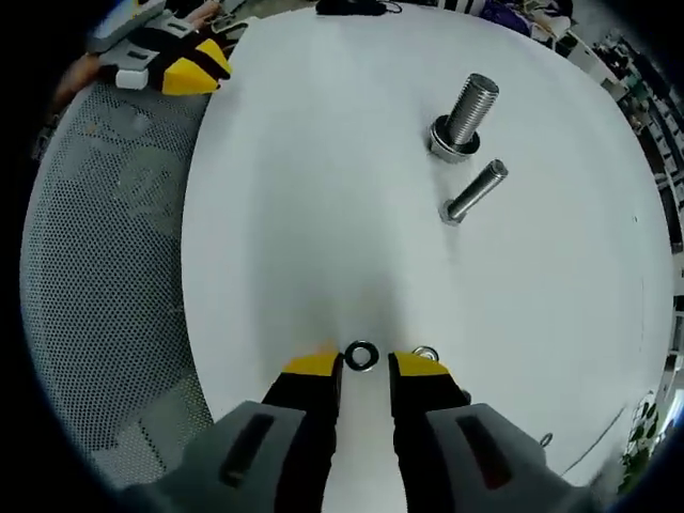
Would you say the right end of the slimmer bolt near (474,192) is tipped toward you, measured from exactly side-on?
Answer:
Yes
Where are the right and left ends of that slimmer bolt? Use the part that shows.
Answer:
(503,164) and (444,220)
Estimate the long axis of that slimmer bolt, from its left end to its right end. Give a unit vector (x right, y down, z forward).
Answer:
[-0.05, -0.19, -0.98]
